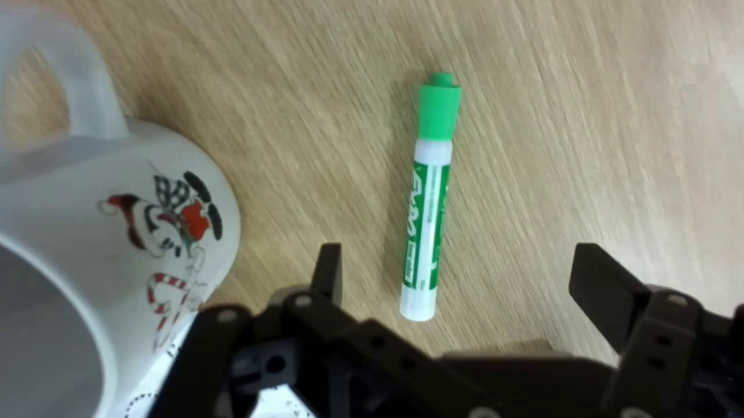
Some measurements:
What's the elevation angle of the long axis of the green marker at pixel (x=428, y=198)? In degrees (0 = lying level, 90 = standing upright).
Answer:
0 degrees
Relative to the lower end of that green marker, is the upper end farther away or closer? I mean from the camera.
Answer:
Closer
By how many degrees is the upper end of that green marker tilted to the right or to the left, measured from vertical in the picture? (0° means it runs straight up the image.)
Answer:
To the right by 6 degrees
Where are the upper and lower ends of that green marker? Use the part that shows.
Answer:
(x=442, y=72) and (x=415, y=321)
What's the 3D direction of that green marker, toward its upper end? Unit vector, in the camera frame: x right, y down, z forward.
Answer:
x=0.05, y=-0.93, z=-0.37
